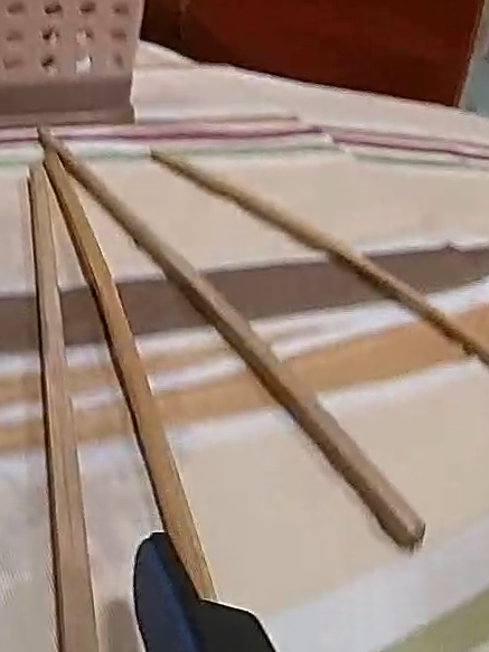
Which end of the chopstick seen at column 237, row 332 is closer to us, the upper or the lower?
The lower end.
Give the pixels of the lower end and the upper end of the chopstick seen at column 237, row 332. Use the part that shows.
column 417, row 545 and column 39, row 133
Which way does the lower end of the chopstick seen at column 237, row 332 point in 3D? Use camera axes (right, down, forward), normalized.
(0.56, 0.59, -0.58)
